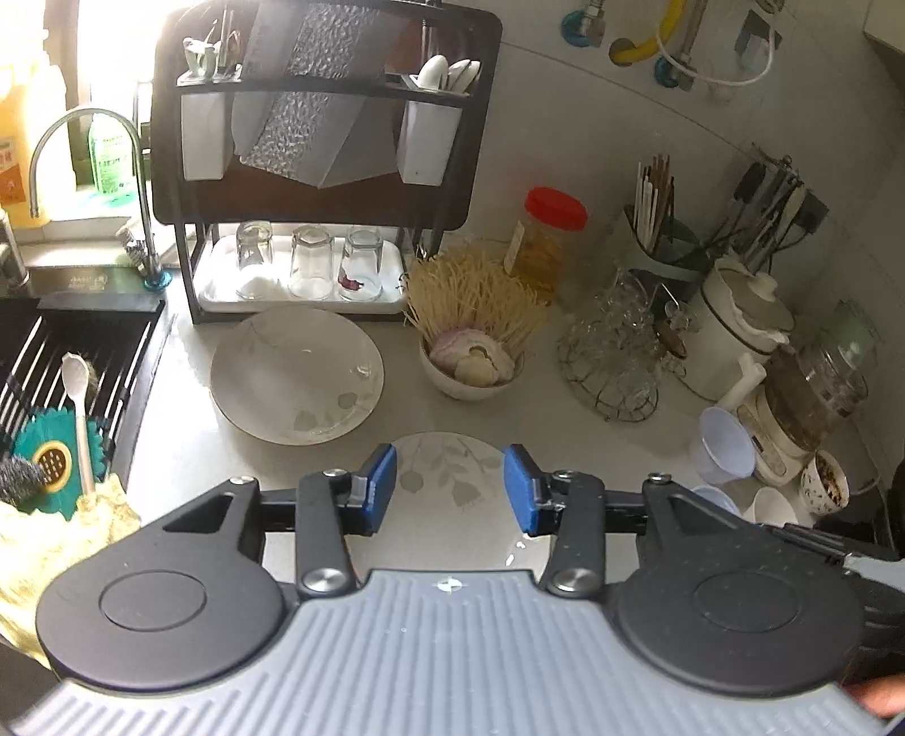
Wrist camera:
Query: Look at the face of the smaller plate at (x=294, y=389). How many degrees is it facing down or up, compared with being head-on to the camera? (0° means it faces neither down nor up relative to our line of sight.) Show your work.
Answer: Normal (right, down, forward): (0.24, -0.64, -0.73)
Result: 37 degrees up
